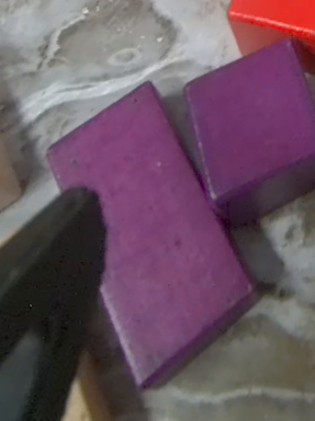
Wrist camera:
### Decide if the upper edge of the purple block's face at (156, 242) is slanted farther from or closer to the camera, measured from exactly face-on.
Farther from the camera

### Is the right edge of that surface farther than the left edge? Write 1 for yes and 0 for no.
0

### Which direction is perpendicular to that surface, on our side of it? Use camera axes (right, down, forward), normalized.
[-0.33, -0.21, -0.92]

